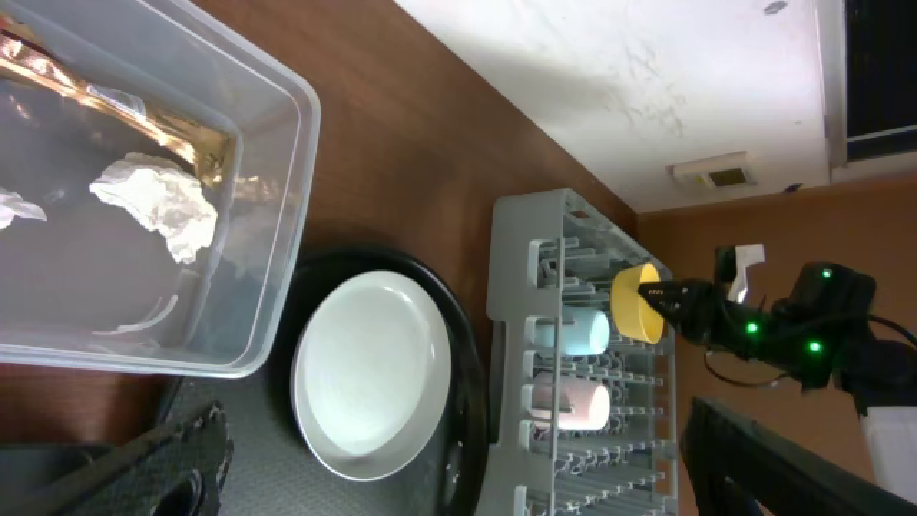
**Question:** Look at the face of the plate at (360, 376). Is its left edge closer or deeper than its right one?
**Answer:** Closer.

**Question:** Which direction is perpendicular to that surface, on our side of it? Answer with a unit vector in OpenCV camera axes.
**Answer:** [0.77, -0.07, -0.64]

